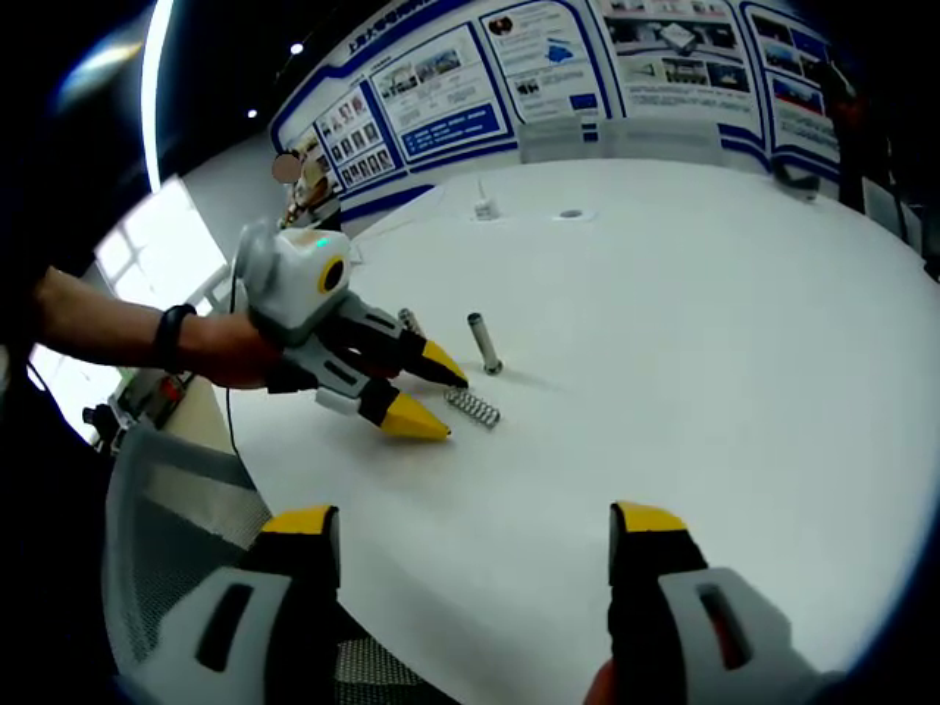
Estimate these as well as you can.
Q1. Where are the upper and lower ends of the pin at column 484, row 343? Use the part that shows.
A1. column 472, row 312 and column 496, row 374

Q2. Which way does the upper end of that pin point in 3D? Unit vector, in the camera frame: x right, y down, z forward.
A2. x=-0.31, y=-0.71, z=-0.63

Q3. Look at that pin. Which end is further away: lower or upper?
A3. lower

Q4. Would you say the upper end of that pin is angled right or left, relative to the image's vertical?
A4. left

